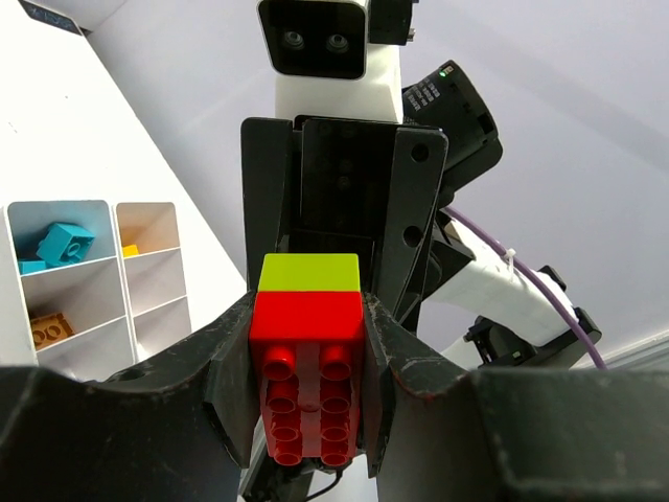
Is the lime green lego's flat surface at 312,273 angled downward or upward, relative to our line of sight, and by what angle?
Up by 49°
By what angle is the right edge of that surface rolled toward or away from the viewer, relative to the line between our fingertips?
Toward by 1°
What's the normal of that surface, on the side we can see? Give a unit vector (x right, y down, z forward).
x=-0.02, y=-0.79, z=-0.61
